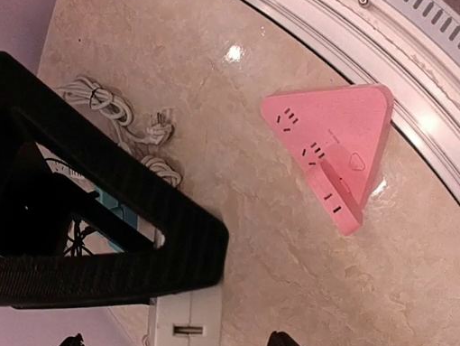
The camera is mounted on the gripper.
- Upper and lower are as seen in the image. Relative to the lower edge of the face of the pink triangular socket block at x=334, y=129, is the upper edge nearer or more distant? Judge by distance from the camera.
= Nearer.
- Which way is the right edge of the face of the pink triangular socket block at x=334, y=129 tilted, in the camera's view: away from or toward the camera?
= Toward the camera.
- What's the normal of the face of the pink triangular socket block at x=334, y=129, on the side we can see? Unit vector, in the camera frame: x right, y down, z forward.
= x=-0.65, y=0.30, z=-0.70
